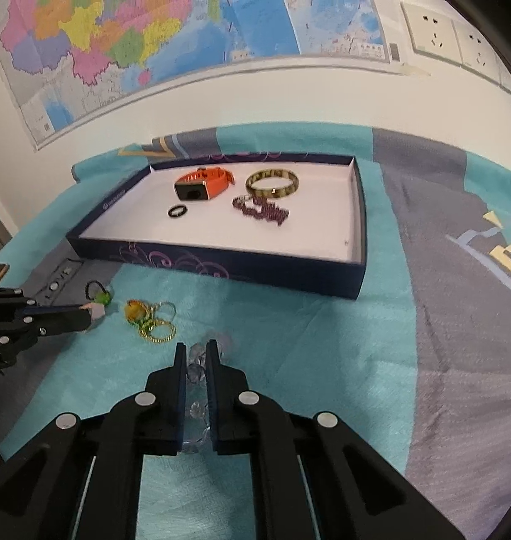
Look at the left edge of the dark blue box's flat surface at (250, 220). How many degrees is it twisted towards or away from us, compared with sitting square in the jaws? 17° away from us
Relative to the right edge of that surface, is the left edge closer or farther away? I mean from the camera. farther away
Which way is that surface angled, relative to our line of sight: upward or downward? upward
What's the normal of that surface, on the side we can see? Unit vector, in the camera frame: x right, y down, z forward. [-0.12, -0.69, -0.71]
